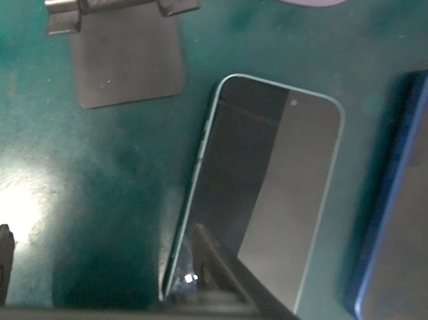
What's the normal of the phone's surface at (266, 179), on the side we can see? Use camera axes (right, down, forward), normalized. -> x=0.36, y=0.14, z=-0.92
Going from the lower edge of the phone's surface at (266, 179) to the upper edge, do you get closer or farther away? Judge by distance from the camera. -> closer
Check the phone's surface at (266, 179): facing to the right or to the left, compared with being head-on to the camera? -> right
